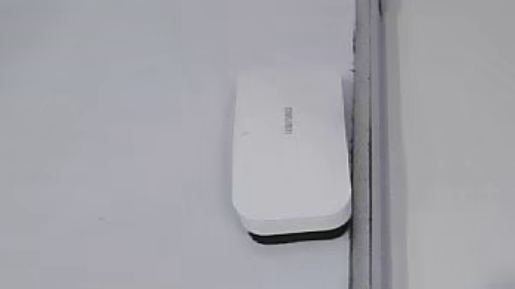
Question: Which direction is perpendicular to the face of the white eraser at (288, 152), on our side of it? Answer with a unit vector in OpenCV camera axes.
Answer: [-0.18, -0.75, -0.64]

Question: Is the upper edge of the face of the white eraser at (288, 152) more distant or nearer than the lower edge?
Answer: more distant

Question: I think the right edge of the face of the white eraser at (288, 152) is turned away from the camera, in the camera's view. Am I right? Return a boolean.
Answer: false

